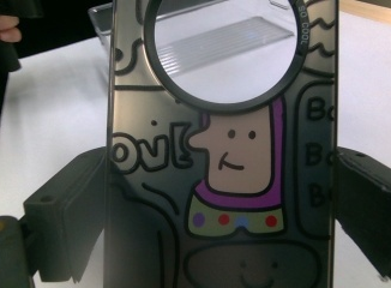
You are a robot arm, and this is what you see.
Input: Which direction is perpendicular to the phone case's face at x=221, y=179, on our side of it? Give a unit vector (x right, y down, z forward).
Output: (-0.02, -0.02, -1.00)
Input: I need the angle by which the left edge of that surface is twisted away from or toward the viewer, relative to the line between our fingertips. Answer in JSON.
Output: {"direction": "away", "degrees": 2}
